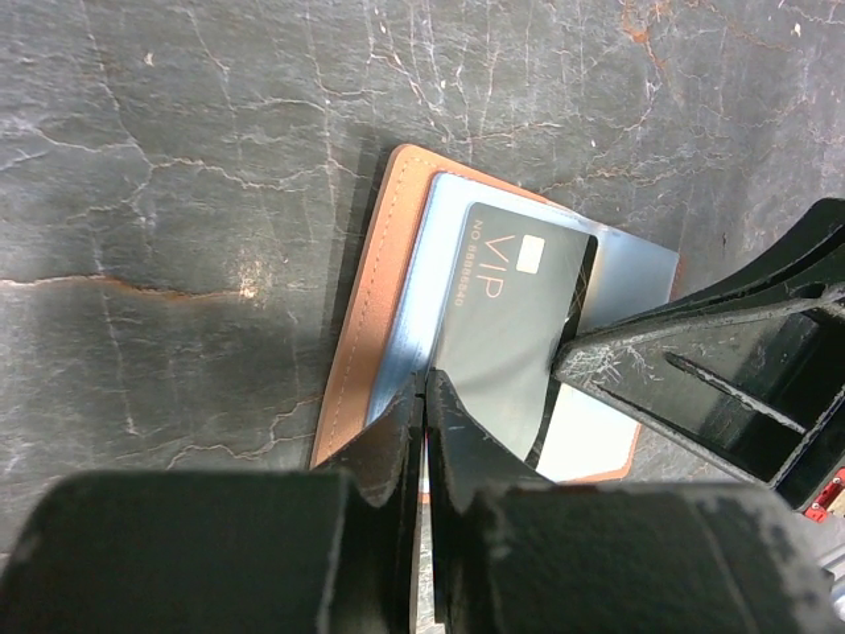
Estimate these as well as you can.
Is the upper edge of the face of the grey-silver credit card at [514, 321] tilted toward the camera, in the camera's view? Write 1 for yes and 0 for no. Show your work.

Normal (right, down, forward): (0.50, 0.23, -0.83)
Result: 1

